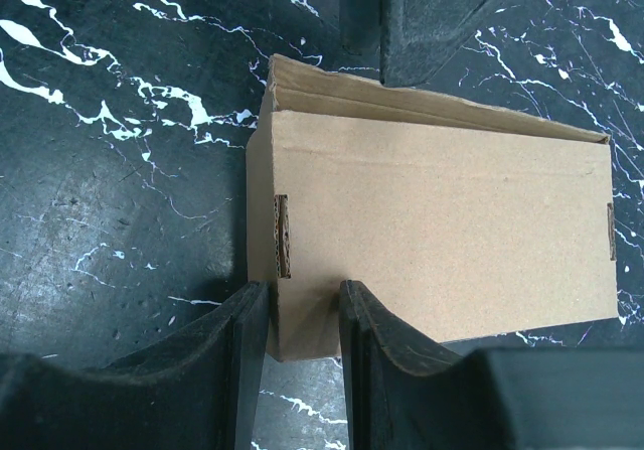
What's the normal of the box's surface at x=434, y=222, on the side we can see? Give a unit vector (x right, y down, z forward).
(0.34, -0.06, -0.94)
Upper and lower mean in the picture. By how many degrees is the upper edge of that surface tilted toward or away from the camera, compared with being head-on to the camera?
Away by 4 degrees
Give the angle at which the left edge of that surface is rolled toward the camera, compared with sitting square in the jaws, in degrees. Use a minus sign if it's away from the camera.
19
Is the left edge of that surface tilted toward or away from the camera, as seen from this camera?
Toward
